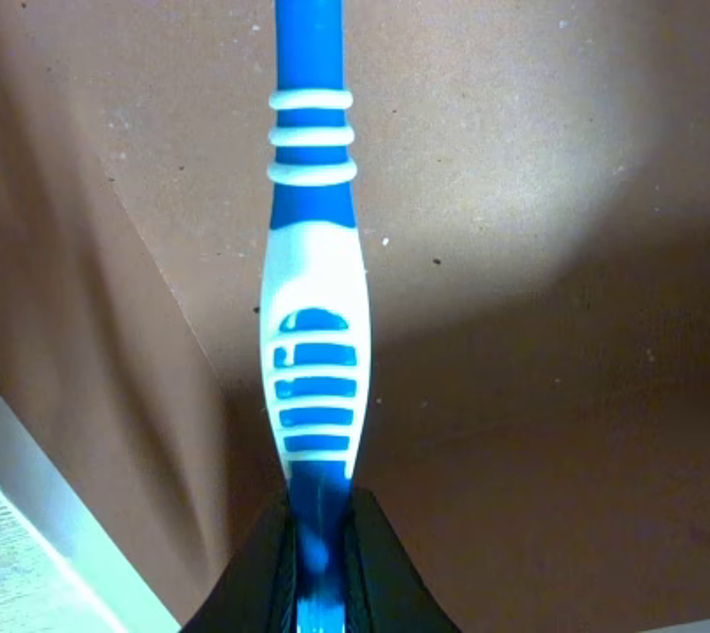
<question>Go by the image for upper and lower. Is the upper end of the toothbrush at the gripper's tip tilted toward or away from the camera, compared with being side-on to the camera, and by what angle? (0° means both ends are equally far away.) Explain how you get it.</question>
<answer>Ends: upper (x=313, y=0); lower (x=318, y=632)
Axis, lower to upper (right, down, forward): [0.01, -0.98, -0.19]
Result: Toward the camera by 14 deg</answer>
